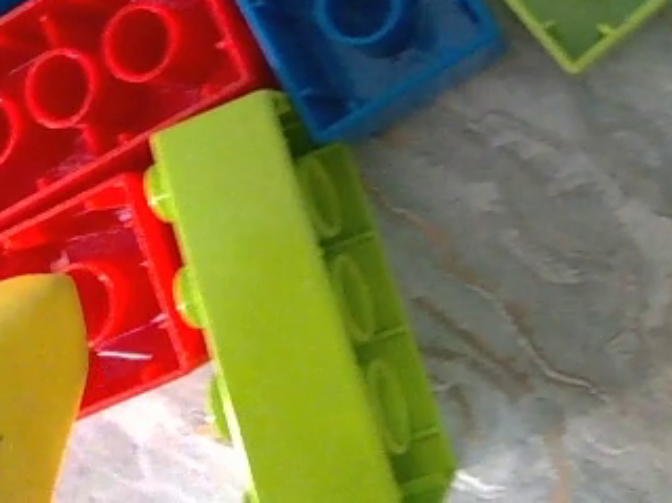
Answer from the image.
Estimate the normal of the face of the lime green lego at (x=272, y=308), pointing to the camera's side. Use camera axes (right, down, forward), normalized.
[-0.30, 0.11, -0.95]

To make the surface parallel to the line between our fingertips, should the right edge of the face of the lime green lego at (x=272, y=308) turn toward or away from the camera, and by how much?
turn it away from the camera by 14 degrees

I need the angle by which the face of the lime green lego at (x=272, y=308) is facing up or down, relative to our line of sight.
down by 10 degrees

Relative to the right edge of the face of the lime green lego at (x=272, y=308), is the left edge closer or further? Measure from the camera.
further

